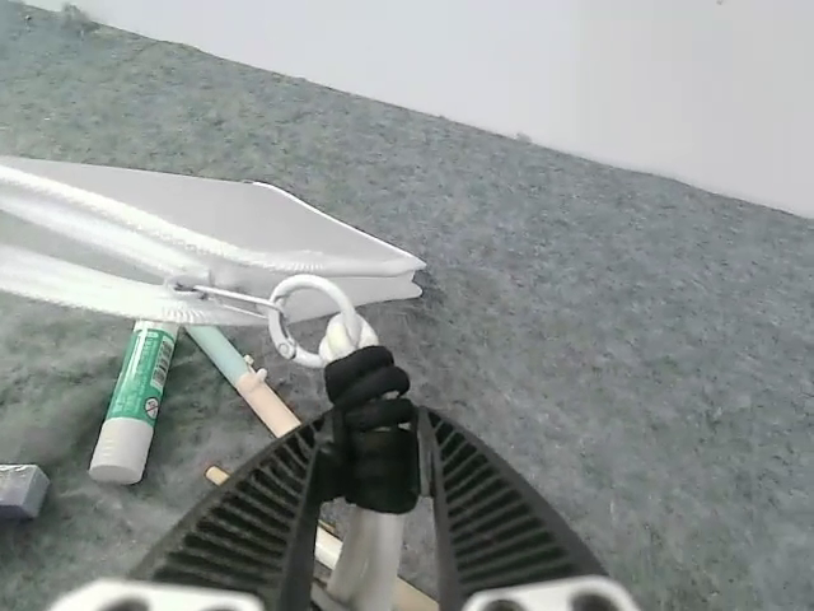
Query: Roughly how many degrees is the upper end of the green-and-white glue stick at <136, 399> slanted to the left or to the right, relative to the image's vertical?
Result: Right by 14°.
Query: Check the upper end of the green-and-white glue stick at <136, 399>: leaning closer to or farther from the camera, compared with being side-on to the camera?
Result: Farther.
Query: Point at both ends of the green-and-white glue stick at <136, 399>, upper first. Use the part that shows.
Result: <156, 321> and <114, 483>
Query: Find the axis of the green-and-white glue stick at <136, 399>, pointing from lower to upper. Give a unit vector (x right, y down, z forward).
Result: [-0.11, -0.72, 0.68]
